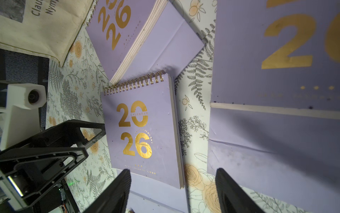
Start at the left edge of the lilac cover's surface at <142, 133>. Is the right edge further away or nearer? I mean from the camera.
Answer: nearer
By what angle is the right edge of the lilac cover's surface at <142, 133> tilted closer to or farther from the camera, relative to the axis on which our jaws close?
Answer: 30° closer
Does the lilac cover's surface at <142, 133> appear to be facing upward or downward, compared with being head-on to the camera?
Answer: down
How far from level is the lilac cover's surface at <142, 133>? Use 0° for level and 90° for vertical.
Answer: 3°
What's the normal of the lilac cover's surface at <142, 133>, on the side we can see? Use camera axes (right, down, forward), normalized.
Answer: [-0.52, 0.11, -0.85]
